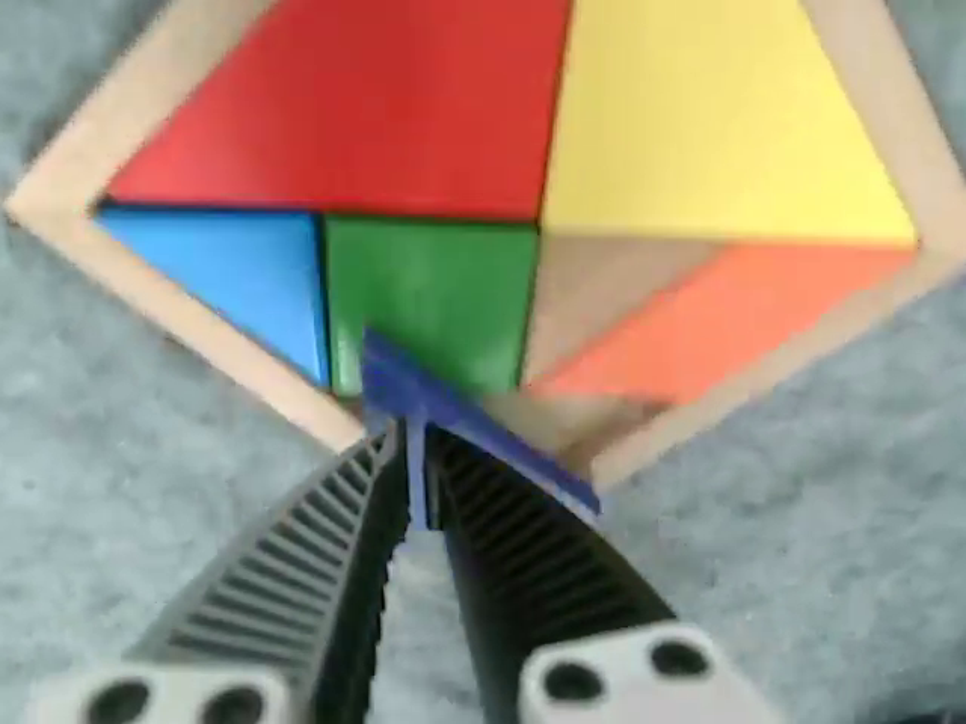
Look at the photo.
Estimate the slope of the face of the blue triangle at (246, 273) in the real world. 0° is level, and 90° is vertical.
2°.

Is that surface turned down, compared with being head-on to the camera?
Yes.

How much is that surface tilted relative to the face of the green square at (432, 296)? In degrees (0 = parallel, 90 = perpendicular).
1°.

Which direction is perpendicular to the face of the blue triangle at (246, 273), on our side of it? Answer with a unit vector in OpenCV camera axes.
[0.02, 0.62, -0.78]

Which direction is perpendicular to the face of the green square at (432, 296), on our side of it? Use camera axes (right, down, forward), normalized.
[0.02, 0.62, -0.78]

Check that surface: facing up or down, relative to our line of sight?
Down.

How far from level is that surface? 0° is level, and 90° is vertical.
2°.

